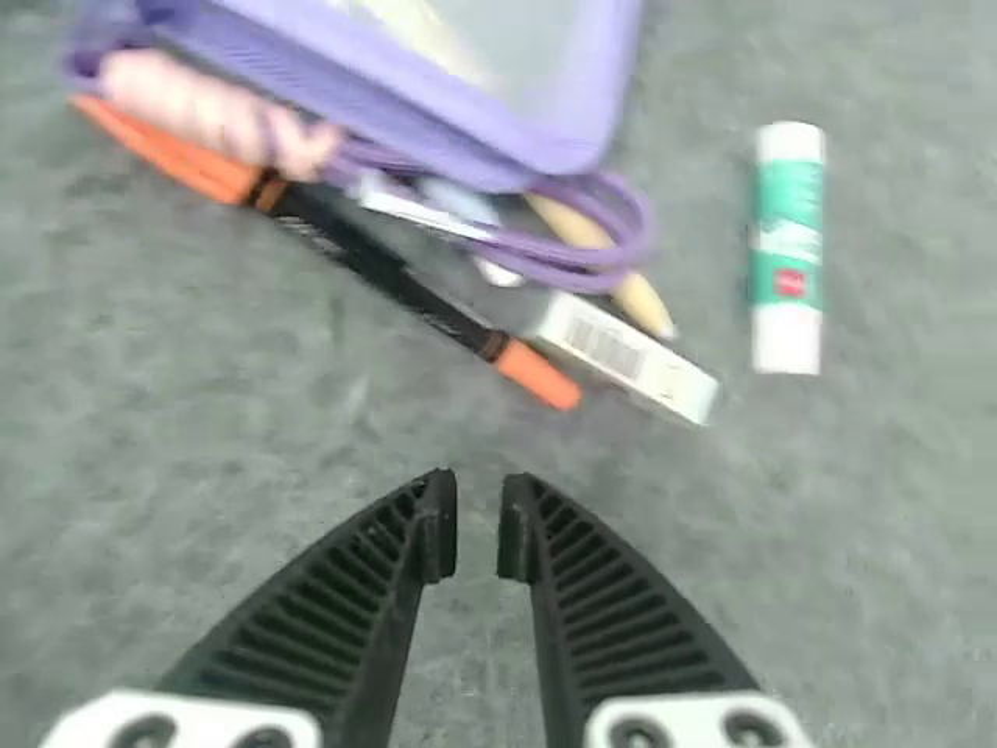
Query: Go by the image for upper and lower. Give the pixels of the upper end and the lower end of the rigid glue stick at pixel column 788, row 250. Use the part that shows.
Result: column 789, row 121 and column 788, row 372
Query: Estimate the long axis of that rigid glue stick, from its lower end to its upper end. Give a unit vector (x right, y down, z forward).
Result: (0.04, -0.99, 0.10)
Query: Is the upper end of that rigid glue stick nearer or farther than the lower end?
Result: farther
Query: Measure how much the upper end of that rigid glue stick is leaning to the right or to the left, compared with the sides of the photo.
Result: 0°
